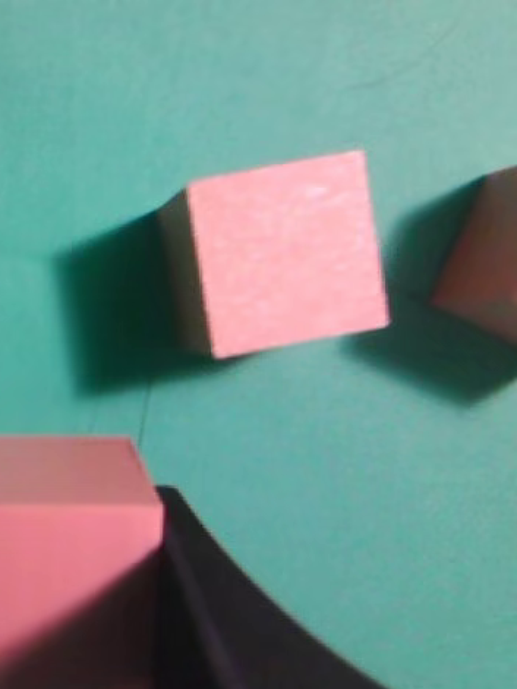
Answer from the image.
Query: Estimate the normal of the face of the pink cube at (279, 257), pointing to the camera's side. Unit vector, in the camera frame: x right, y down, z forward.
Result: [0.28, 0.04, -0.96]
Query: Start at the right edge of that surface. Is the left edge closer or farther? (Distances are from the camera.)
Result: closer
